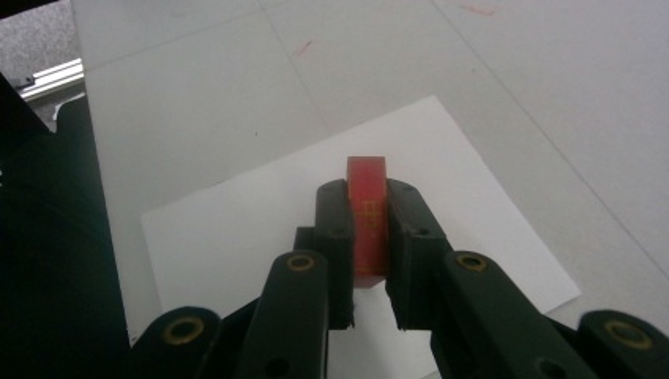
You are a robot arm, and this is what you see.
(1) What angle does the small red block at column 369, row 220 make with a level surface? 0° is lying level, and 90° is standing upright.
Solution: 3 degrees
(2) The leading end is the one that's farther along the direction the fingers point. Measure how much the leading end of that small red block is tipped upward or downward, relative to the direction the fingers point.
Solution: 45 degrees up
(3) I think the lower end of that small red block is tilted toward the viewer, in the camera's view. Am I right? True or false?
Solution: True
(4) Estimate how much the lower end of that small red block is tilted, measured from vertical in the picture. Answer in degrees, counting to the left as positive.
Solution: -5
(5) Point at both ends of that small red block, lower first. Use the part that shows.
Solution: column 375, row 286 and column 363, row 156
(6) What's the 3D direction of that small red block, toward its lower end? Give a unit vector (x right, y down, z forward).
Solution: (0.04, 0.89, -0.45)
